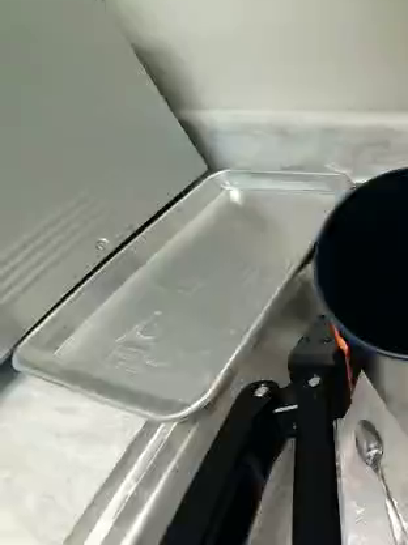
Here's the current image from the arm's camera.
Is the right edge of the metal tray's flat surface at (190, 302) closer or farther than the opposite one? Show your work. Normal (right, down, forward): [-0.49, -0.65, -0.58]
Result: Closer.
